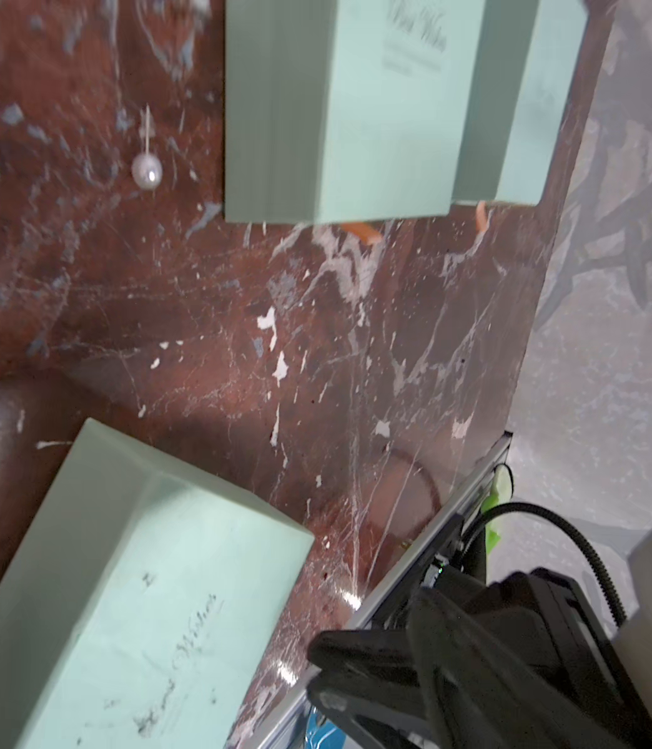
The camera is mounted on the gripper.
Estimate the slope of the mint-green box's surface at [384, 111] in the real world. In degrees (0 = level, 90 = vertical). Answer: 1°
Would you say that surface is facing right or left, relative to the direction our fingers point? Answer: right
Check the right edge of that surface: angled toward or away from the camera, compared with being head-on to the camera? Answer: away
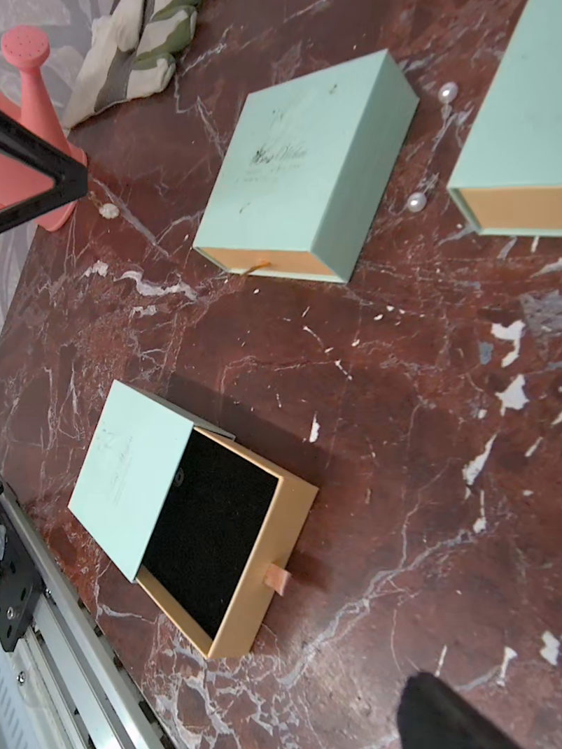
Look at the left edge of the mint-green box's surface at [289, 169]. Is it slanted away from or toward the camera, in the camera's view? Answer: away
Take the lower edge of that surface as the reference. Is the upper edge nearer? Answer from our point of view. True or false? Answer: false
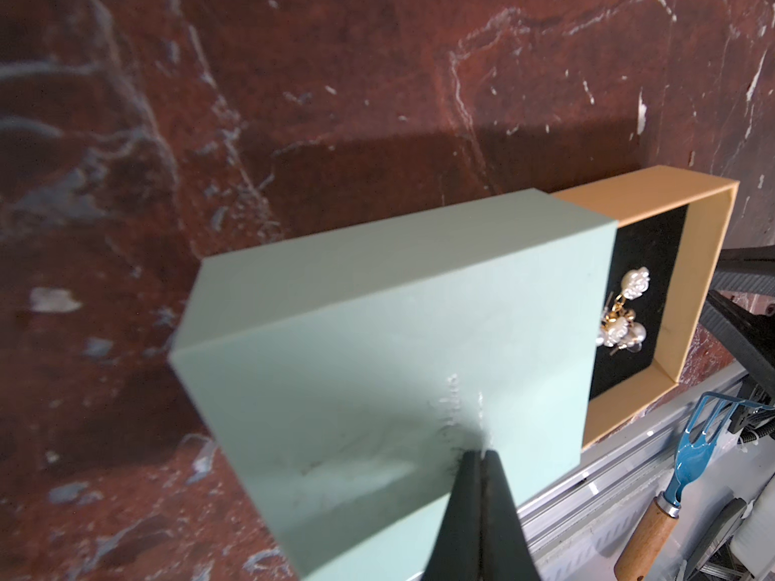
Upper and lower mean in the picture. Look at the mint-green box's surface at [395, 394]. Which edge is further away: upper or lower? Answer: lower
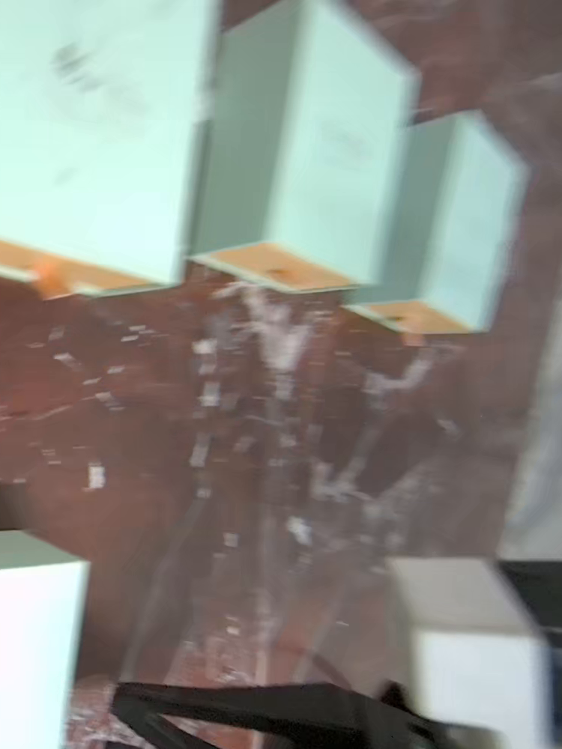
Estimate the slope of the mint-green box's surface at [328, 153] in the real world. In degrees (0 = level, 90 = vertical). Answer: 0°
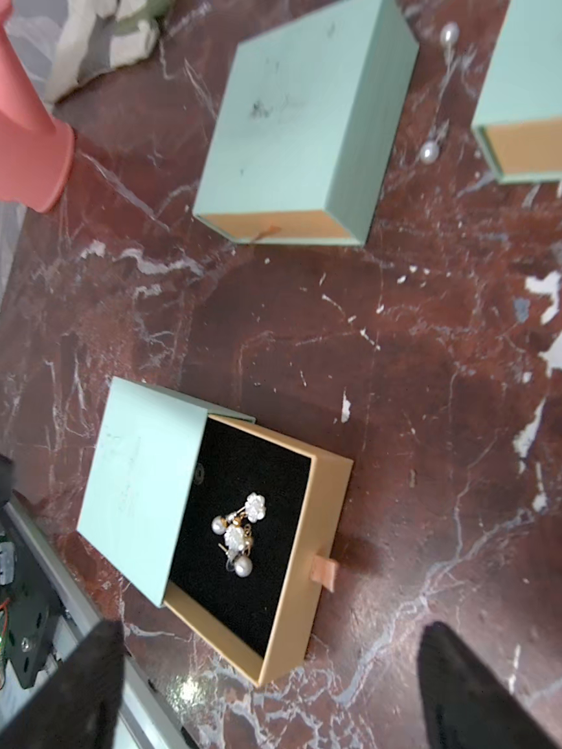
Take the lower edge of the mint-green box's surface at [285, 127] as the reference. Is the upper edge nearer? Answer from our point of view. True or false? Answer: false
